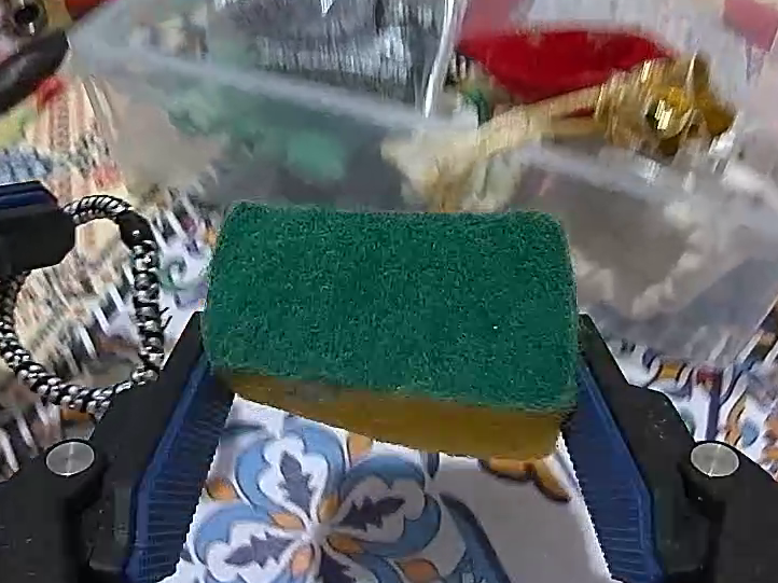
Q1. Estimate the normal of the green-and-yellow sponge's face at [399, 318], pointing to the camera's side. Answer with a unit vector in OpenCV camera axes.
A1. (-0.06, -0.43, -0.90)

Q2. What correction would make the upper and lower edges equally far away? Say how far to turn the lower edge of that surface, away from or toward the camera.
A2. Turn it away from the camera by 23°.

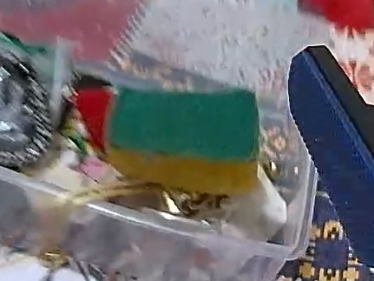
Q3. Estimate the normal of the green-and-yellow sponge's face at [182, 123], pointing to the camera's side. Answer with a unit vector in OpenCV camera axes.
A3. (-0.04, -0.47, -0.88)

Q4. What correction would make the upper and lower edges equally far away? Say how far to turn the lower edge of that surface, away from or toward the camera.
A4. Turn it away from the camera by 30°.

